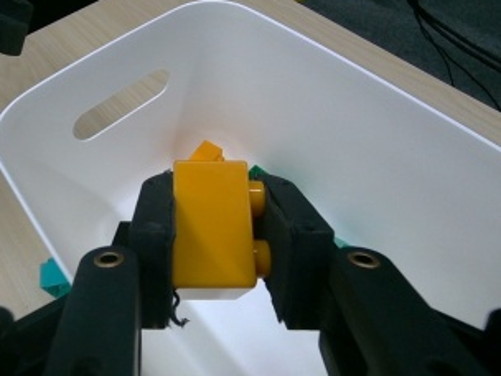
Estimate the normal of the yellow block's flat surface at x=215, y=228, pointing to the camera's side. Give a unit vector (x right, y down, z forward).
x=0.13, y=-0.34, z=-0.93
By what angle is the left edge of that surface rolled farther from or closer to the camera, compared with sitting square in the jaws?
Farther from the camera by 3 deg.
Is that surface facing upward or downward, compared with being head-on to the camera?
Upward.
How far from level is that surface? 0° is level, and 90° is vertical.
11 deg.
